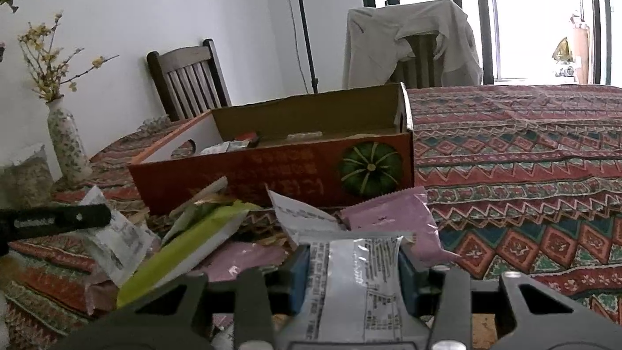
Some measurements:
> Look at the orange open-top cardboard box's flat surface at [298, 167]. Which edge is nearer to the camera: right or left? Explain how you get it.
Normal (right, down, forward): (-0.20, 0.49, -0.85)
Result: Right
